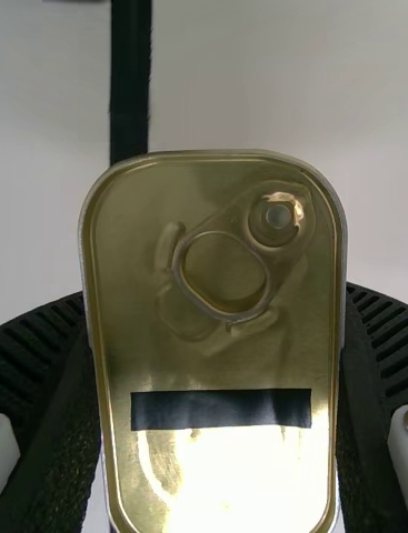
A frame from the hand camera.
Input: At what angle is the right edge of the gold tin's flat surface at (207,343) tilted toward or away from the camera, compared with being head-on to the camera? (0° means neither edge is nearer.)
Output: 5 deg toward
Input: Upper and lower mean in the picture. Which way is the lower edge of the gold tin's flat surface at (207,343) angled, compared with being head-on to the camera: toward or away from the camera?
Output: away
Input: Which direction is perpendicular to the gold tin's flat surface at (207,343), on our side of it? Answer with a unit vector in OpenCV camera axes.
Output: (-0.10, 0.14, -0.99)
